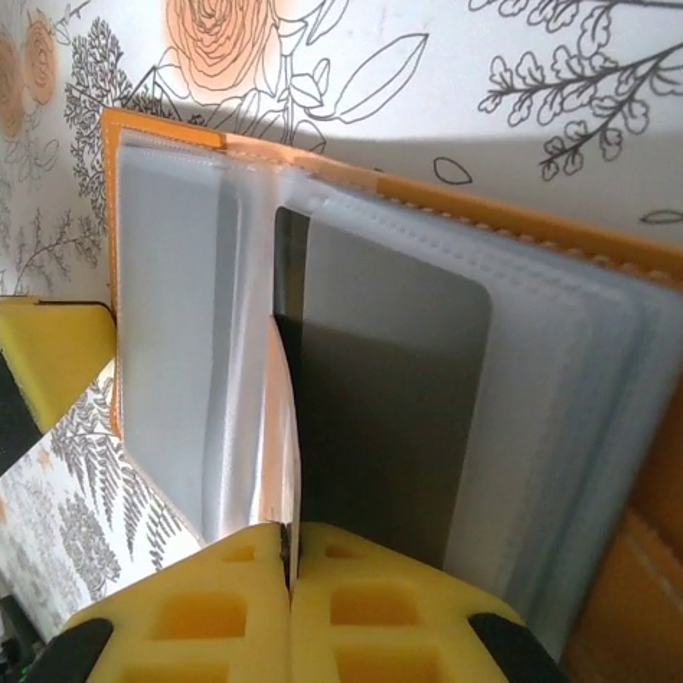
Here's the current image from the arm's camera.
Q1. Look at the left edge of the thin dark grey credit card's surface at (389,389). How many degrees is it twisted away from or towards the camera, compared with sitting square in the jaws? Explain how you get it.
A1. Normal (right, down, forward): (-0.72, 0.17, -0.68)
Line between the fingertips: (0.99, -0.02, 0.10)
Result: Away by 52 degrees.

